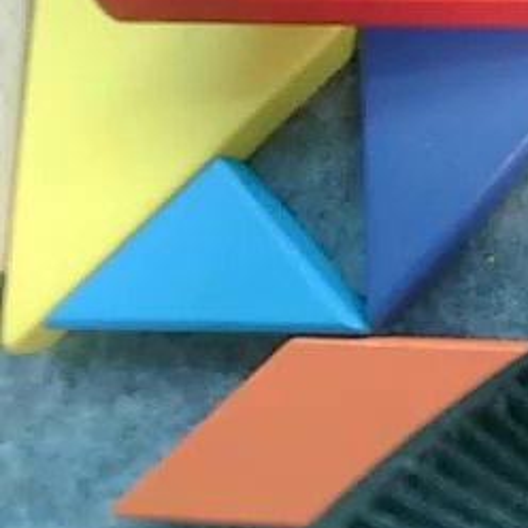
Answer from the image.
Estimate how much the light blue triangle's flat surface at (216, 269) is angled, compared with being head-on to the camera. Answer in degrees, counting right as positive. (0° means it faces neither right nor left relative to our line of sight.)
-31
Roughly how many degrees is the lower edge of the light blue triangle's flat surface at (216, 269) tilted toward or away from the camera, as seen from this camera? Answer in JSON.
{"direction": "toward", "degrees": 5}
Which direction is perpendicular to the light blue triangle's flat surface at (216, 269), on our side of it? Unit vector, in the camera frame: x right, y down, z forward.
(-0.48, -0.07, -0.88)
